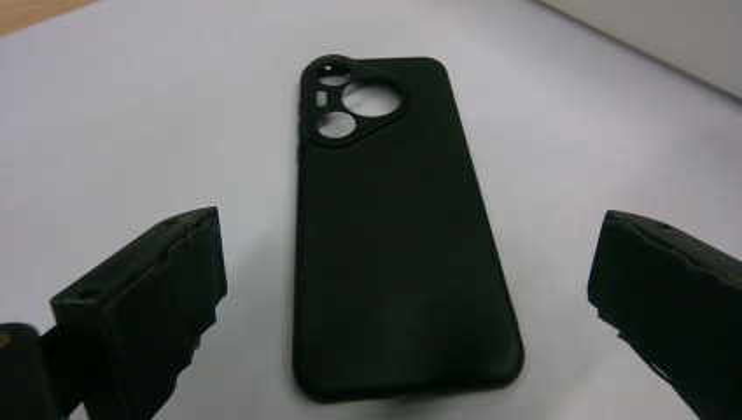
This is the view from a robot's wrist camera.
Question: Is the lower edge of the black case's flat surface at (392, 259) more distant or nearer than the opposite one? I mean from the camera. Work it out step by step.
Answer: Normal (right, down, forward): x=0.02, y=-0.52, z=-0.86
Result: Nearer.

